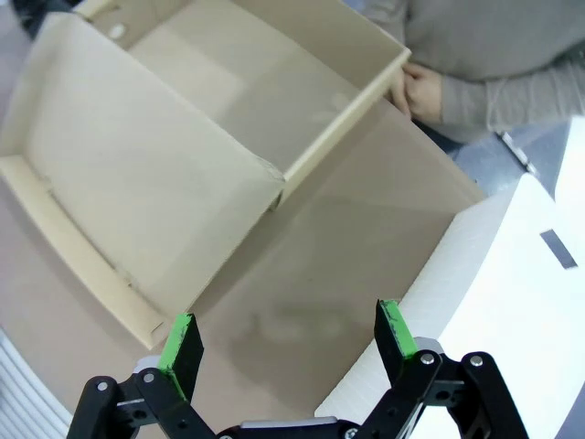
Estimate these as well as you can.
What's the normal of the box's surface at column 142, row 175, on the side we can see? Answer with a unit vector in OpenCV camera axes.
x=-0.25, y=0.28, z=-0.93

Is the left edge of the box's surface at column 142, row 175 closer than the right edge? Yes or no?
no

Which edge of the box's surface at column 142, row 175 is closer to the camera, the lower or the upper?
upper

